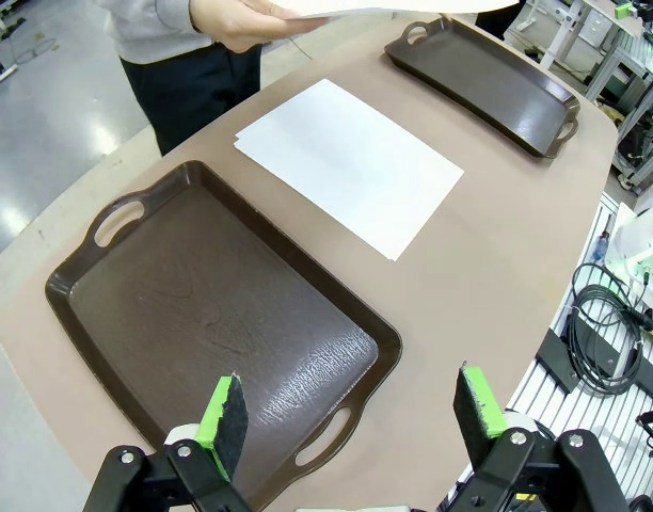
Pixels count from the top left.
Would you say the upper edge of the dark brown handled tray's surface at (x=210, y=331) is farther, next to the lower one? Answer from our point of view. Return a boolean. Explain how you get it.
Normal (right, down, forward): (0.09, -0.43, -0.90)
Result: true
